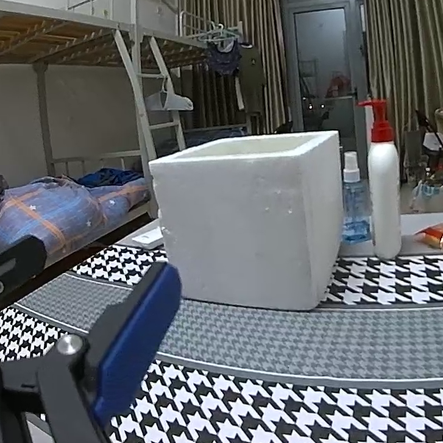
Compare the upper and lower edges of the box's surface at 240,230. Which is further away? lower
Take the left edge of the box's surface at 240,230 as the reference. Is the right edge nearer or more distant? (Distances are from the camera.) nearer
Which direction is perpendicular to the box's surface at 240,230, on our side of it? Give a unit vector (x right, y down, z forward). (-0.45, 0.34, -0.83)
